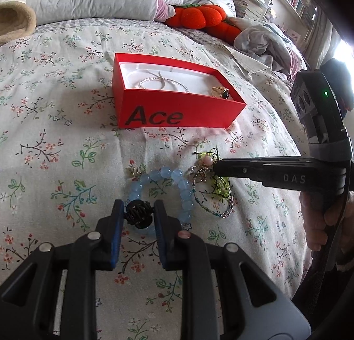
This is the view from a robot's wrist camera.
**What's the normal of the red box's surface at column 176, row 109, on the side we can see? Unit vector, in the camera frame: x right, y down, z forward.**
[0.28, 0.90, -0.34]

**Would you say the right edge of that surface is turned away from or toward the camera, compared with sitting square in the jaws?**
Away.

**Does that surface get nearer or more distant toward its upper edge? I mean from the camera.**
Nearer.

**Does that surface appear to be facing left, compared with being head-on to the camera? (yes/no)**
No.

